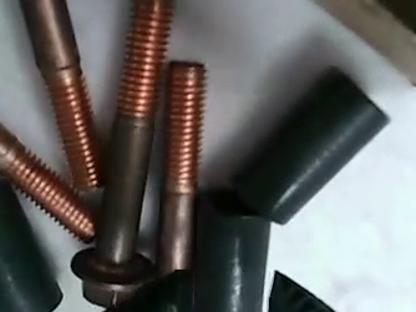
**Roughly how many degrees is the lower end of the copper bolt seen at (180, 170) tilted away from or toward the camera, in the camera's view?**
16 deg away from the camera

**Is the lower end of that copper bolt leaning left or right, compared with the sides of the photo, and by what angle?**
4 deg left

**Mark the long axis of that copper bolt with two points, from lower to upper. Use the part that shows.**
(173, 275) and (187, 62)

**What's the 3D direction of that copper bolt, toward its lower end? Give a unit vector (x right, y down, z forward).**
(-0.08, 0.97, 0.24)

